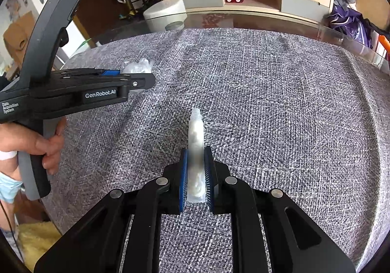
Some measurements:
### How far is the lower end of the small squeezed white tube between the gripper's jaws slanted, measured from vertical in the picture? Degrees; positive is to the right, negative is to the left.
1

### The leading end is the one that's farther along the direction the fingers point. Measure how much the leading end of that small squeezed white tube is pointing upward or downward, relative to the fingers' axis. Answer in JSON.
{"direction": "up", "degrees": 43}

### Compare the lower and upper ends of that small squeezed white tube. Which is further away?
upper

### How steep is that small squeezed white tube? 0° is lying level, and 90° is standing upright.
0 deg

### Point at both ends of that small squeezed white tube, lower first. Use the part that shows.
x=196, y=202 and x=195, y=108

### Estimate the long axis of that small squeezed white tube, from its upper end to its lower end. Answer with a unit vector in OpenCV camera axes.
x=0.01, y=0.91, z=-0.41

